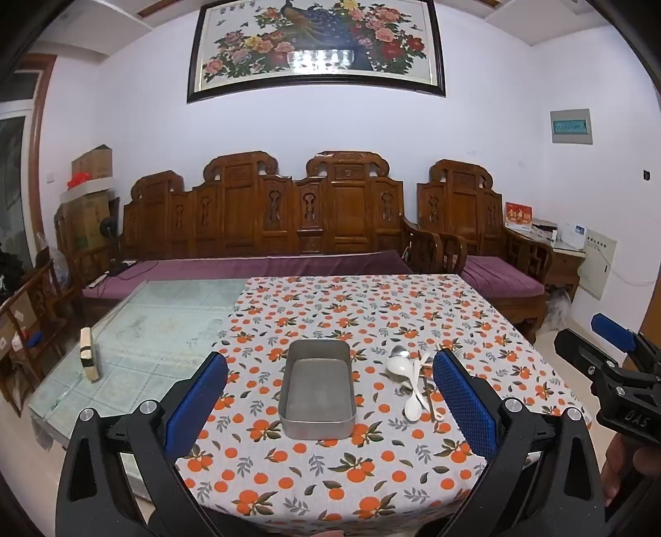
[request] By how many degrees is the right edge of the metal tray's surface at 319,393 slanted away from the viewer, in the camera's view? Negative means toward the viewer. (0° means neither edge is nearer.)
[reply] -3
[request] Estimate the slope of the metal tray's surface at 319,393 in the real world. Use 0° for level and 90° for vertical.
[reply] 0 degrees
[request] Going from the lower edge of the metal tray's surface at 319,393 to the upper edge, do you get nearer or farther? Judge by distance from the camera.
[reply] farther
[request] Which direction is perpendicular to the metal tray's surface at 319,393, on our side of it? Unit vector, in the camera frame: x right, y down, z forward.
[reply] (-0.01, -0.93, -0.36)
